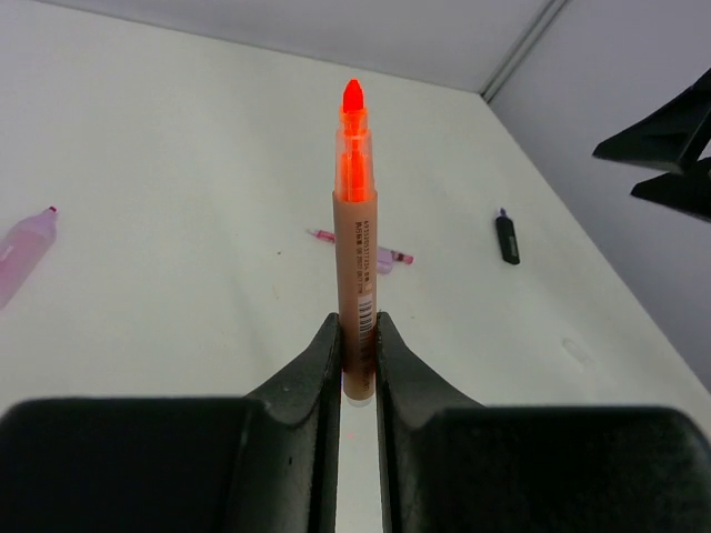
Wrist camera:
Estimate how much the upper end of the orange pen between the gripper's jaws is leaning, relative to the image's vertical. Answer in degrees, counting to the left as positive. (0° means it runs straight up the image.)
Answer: 1
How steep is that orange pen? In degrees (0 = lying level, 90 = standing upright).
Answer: 59°
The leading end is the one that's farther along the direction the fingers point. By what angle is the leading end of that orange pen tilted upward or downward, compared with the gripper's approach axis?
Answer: upward by 73°
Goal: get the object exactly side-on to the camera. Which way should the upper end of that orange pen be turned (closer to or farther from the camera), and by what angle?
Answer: turn it farther from the camera by 35°
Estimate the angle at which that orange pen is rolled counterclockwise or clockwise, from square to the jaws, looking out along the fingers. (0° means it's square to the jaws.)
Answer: 0°
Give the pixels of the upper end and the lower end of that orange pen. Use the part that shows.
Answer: (353, 79) and (359, 404)
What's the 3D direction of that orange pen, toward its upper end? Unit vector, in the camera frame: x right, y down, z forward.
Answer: (-0.02, -0.84, -0.55)
